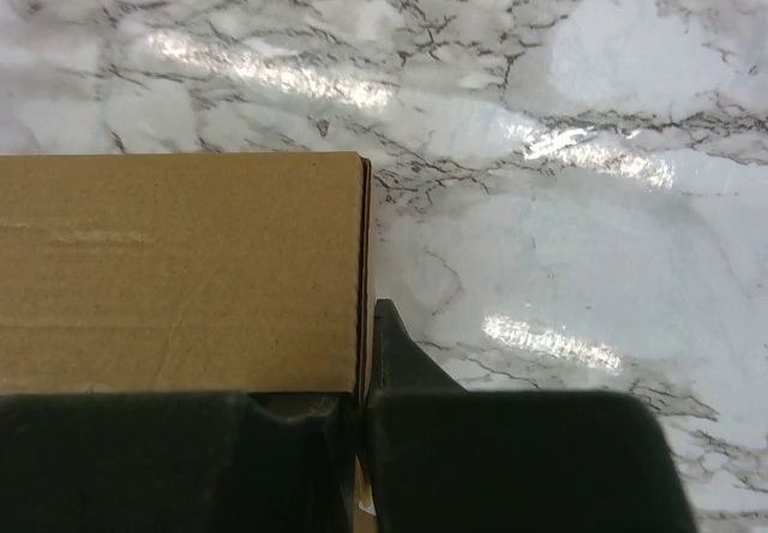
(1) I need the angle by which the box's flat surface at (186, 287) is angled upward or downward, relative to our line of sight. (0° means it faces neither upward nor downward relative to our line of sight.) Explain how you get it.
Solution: Normal (right, down, forward): x=0.02, y=-0.54, z=-0.84
Result: 32 deg upward.
